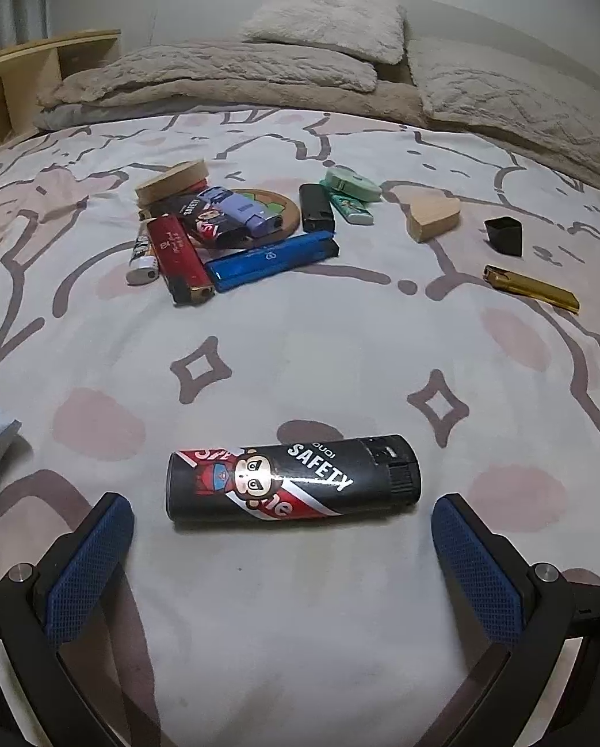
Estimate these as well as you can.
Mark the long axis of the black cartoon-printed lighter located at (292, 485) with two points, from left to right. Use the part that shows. (164, 493) and (420, 468)
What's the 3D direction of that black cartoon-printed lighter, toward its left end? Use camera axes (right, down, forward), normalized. x=-0.99, y=0.09, z=-0.08
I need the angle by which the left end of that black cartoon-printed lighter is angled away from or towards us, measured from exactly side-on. 2° towards us
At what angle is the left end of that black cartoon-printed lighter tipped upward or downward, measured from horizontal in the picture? 6° downward
